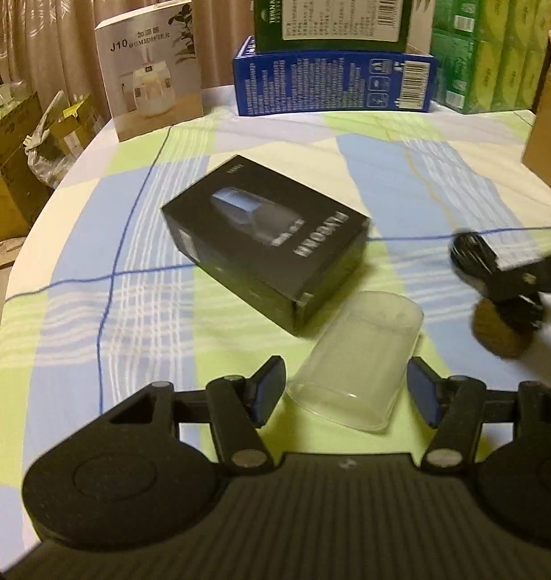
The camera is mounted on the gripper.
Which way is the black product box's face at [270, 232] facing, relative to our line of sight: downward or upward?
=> up
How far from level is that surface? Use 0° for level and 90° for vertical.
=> 5°
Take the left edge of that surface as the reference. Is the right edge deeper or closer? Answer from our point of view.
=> closer
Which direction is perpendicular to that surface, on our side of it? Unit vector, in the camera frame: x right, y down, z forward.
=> (-0.12, -0.54, -0.83)
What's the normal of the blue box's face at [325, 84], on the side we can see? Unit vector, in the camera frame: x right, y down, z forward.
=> (0.05, 0.76, -0.65)
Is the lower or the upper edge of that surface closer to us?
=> upper
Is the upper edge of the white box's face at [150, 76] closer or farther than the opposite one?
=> closer
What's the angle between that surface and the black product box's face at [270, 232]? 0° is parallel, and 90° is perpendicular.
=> 85°
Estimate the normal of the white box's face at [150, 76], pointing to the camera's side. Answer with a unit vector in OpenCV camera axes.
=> (0.31, 0.72, -0.62)
